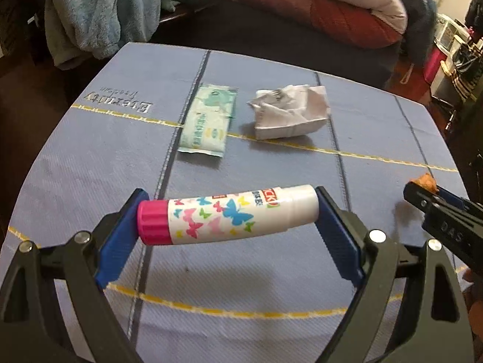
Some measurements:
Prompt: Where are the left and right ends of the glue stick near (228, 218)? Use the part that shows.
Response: (137, 225) and (318, 202)

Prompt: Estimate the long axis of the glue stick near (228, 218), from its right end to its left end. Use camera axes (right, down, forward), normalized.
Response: [-0.98, 0.13, -0.13]

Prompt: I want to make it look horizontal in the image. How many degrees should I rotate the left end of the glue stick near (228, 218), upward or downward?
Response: turn it upward by 7°

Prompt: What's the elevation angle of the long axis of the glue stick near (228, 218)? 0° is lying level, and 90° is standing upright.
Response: 6°

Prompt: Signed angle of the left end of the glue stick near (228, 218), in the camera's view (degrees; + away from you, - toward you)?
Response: -4

